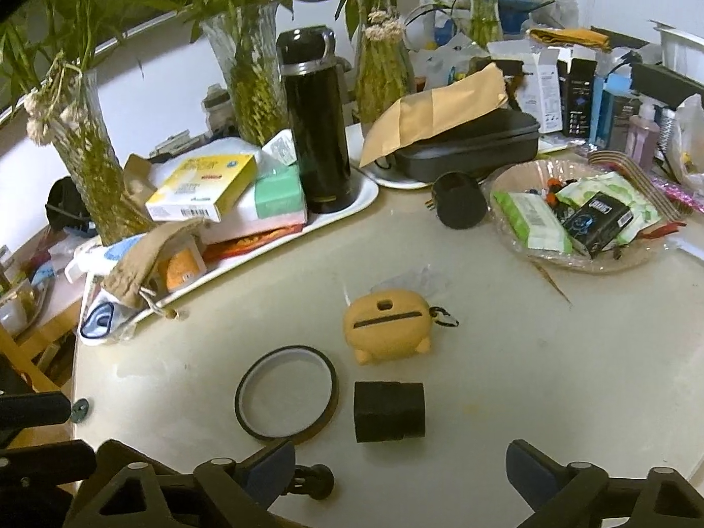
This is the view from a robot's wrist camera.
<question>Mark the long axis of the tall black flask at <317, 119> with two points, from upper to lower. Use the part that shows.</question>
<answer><308, 26> and <329, 213></answer>
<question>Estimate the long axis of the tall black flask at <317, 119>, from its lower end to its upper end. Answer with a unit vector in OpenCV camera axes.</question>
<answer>x=-0.10, y=-0.78, z=-0.61</answer>
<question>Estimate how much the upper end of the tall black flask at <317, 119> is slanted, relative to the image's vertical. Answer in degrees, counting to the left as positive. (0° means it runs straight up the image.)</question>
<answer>7</answer>
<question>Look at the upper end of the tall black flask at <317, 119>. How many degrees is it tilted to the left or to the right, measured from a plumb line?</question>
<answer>4° to the right</answer>
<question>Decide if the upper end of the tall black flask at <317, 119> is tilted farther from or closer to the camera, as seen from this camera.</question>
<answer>closer to the camera</answer>
